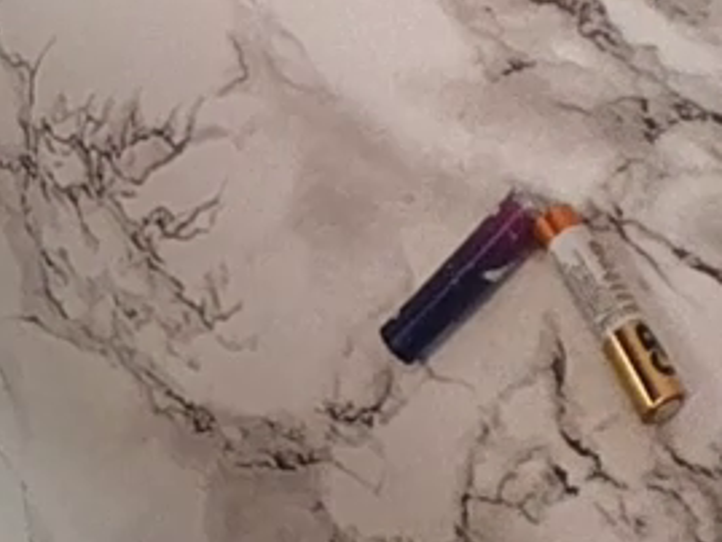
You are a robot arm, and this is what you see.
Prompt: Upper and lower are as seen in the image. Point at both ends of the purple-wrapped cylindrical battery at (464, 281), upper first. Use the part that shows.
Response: (535, 208) and (392, 352)

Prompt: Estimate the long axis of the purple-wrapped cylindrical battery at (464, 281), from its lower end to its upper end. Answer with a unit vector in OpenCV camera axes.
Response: (0.67, -0.68, -0.31)

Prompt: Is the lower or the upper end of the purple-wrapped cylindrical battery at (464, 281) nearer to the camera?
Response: the upper end

